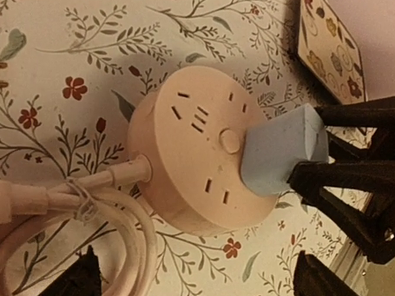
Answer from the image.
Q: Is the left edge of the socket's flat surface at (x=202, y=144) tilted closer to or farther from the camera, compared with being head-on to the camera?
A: closer
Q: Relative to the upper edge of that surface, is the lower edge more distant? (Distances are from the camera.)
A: no
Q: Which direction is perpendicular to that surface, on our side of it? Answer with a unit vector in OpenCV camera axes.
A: [0.63, -0.29, -0.72]
